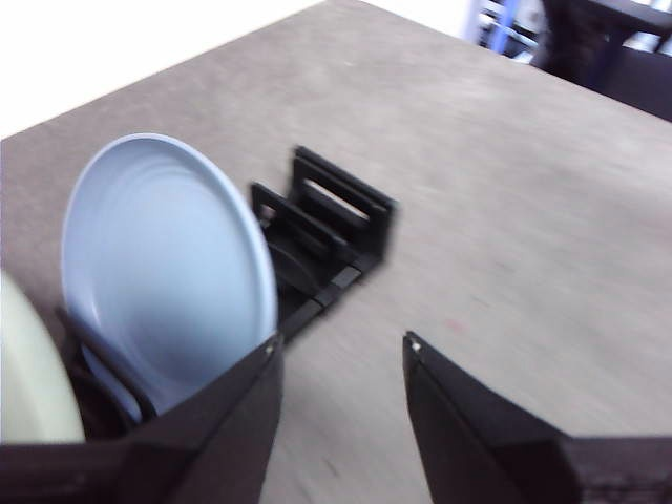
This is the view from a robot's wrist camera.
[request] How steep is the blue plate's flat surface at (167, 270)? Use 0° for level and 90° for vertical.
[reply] 53 degrees.
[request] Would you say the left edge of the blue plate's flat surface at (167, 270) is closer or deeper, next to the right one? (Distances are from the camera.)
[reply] Deeper.
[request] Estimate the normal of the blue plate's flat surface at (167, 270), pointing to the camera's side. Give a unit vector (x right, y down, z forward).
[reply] x=-0.50, y=0.05, z=-0.87
